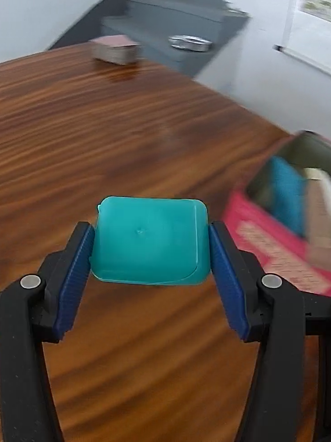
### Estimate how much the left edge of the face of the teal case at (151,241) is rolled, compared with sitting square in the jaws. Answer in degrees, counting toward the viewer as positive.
-3

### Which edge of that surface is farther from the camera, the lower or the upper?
Upper

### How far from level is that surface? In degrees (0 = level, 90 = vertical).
17°

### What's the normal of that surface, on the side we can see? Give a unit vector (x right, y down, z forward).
x=0.03, y=-0.36, z=-0.93

